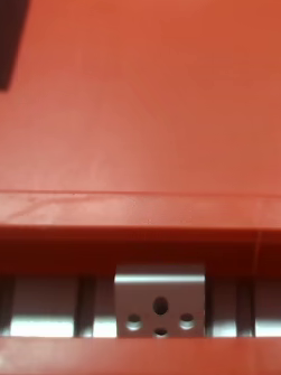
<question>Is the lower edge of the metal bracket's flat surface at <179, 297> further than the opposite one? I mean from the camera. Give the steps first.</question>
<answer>Normal (right, down, forward): [-0.11, 0.42, -0.90]
Result: Yes.</answer>
